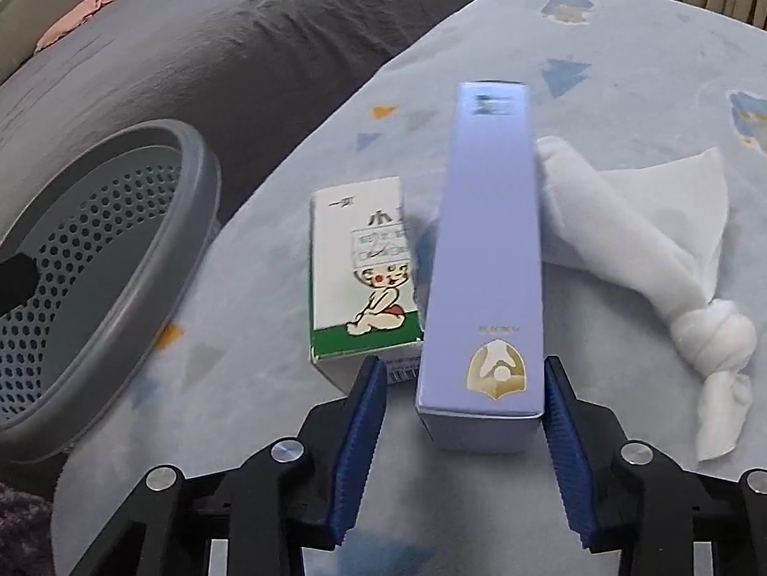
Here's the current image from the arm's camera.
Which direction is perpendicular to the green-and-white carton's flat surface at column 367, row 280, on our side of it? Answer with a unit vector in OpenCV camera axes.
[-0.21, -0.56, -0.80]
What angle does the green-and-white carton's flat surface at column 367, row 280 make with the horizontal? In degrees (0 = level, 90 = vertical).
1°.
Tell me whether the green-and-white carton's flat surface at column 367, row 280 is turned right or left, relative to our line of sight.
Left.
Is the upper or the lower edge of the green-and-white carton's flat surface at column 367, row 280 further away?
The upper edge.
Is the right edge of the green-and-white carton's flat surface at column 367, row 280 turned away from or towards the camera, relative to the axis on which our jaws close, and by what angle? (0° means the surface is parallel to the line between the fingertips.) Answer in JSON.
{"direction": "towards", "degrees": 4}
